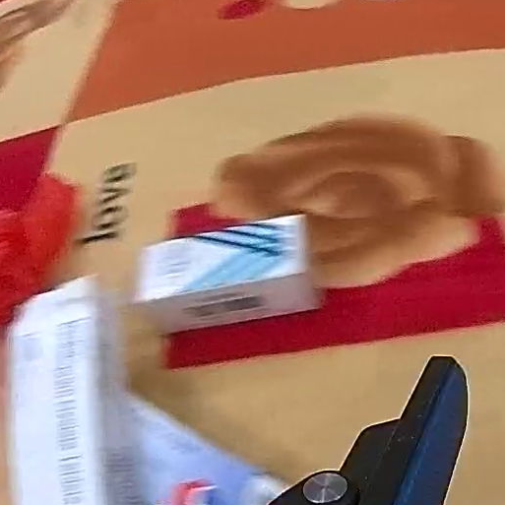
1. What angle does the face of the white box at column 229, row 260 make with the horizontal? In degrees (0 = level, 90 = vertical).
4°
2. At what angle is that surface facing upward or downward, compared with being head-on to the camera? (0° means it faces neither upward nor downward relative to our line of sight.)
upward by 35°
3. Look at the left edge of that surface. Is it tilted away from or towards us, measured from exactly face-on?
away from us
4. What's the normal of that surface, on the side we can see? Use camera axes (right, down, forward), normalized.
x=-0.30, y=-0.55, z=-0.78
